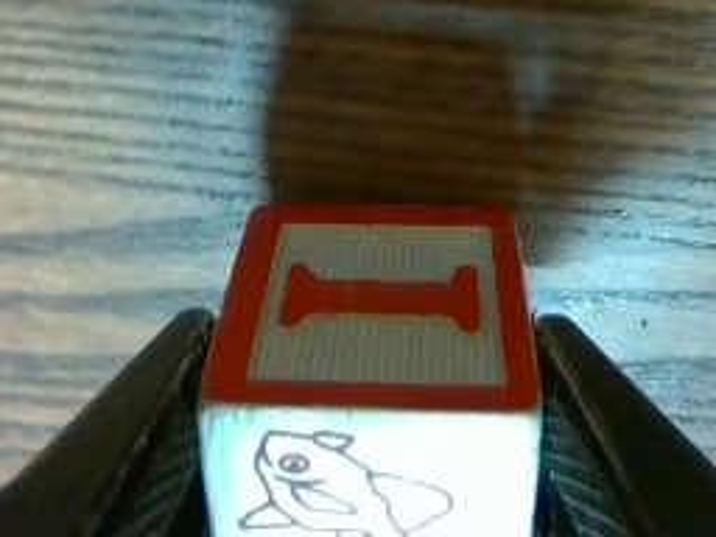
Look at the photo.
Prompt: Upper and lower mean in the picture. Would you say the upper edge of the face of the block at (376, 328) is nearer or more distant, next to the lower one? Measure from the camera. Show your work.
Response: Normal (right, down, forward): x=-0.02, y=-0.71, z=-0.70
Result: more distant

